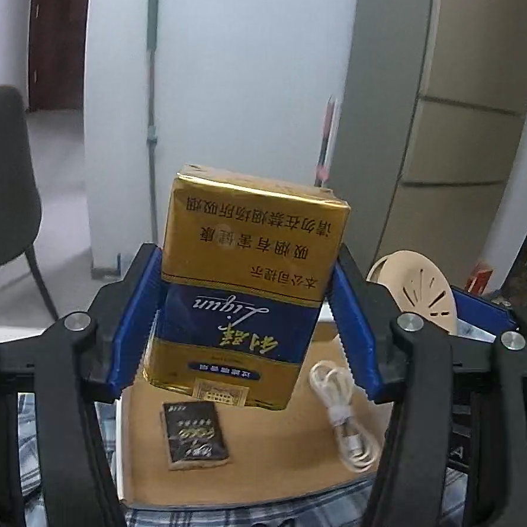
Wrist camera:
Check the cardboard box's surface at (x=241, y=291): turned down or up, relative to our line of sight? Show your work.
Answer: Normal (right, down, forward): x=0.03, y=0.40, z=-0.92
Result: down
